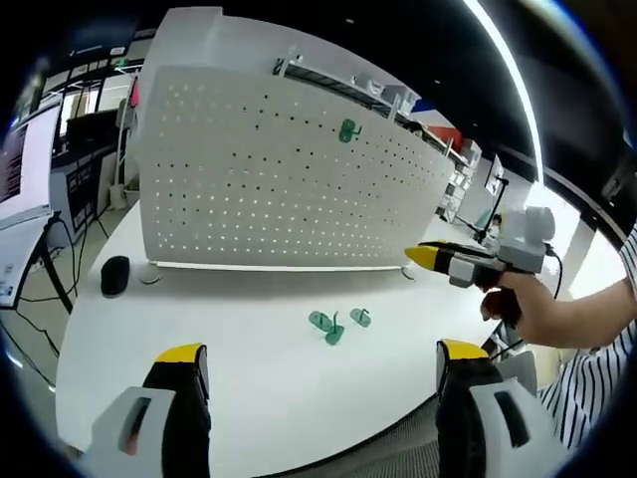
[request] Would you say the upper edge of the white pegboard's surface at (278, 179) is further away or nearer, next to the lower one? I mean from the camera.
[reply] Nearer.
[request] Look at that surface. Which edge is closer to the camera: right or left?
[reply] The left edge.
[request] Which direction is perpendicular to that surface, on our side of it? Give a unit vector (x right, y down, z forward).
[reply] x=0.36, y=0.53, z=-0.77
